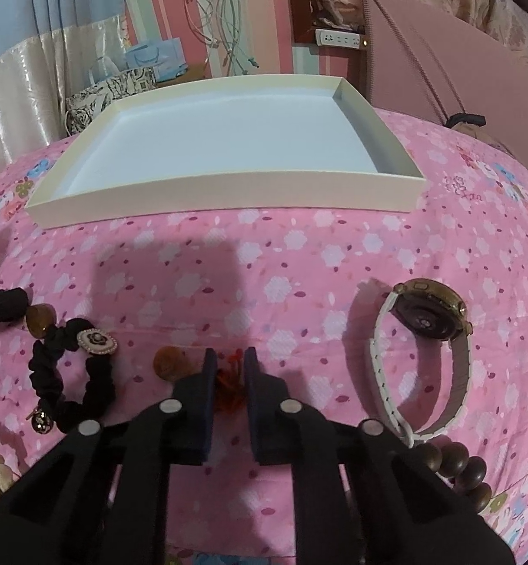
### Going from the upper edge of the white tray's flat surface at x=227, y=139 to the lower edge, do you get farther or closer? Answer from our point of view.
Closer.

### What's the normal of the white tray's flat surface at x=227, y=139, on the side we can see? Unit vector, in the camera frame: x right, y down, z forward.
[-0.02, -0.49, -0.87]

